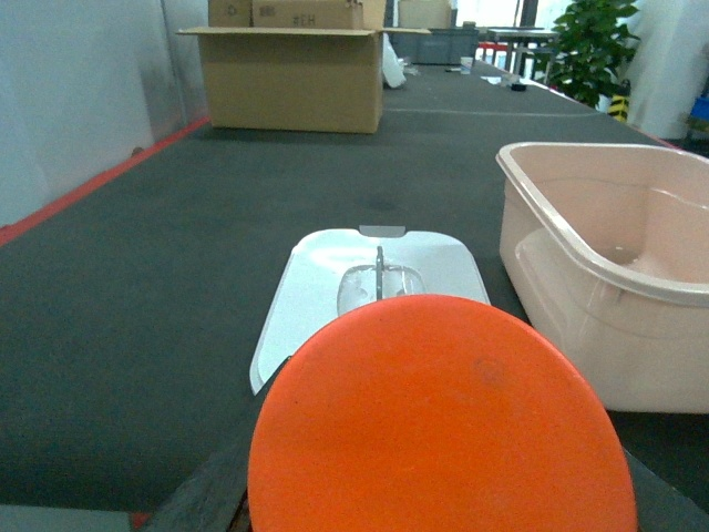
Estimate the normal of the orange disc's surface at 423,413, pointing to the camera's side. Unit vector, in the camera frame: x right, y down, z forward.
x=-0.12, y=-0.23, z=-0.97
